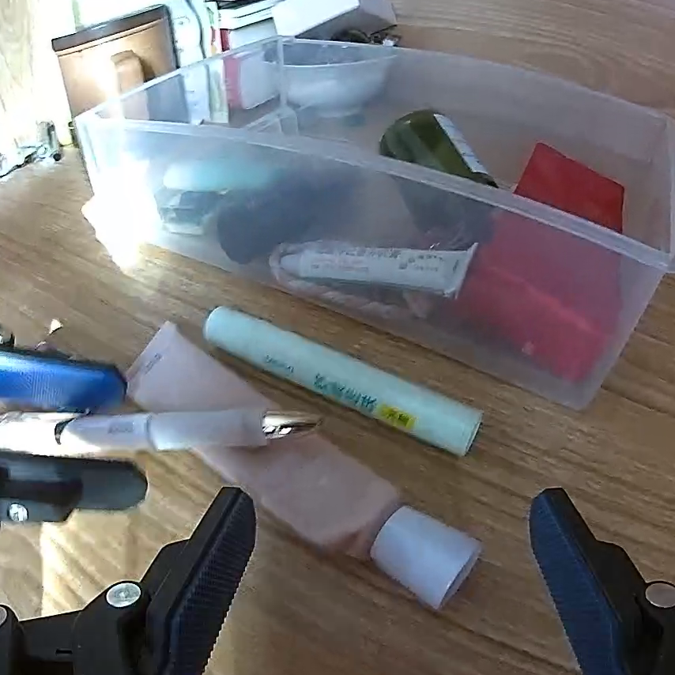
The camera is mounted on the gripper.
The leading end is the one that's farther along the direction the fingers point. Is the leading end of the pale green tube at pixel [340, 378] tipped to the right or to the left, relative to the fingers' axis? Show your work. Ends: left [206, 319]; right [475, 436]
Axis, right to left (right, down, forward): x=-0.84, y=-0.34, z=0.42
Fingers: x=0.10, y=-0.18, z=0.98
Result: Left
